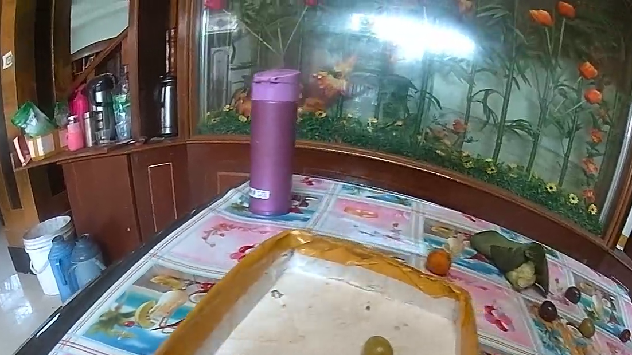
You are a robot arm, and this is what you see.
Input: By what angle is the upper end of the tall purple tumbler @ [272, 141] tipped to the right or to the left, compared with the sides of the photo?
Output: right by 3 deg
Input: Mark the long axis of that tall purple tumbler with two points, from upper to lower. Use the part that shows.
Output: [277, 68] and [269, 216]
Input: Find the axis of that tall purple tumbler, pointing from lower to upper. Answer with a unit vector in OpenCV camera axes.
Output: (0.11, -0.97, -0.22)
